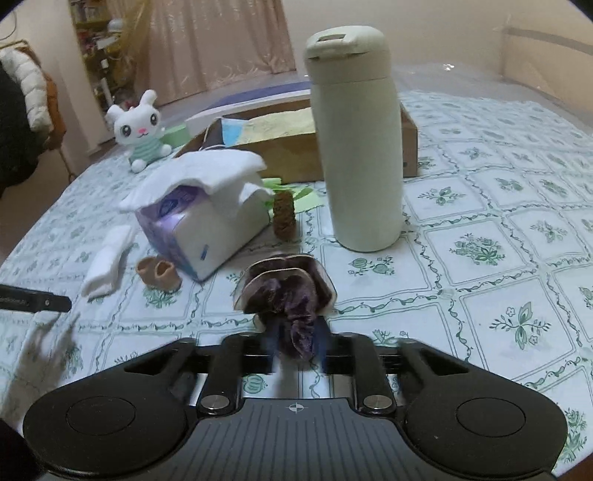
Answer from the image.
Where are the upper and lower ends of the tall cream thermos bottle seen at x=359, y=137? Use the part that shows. x=338, y=26 and x=370, y=252
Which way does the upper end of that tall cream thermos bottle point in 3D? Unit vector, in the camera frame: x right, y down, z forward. [-0.22, -0.77, -0.60]
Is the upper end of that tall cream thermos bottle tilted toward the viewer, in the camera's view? yes
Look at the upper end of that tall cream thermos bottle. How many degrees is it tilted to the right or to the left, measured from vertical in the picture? 8° left
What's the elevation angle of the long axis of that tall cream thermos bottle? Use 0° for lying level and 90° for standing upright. 87°
